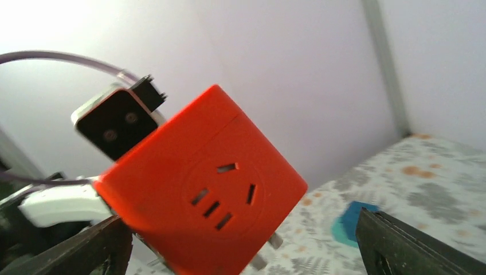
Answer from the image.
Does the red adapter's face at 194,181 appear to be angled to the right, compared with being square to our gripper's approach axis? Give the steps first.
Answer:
Normal (right, down, forward): (0.34, -0.15, -0.93)
Fingers: (0.03, -0.42, 0.91)
Result: Yes
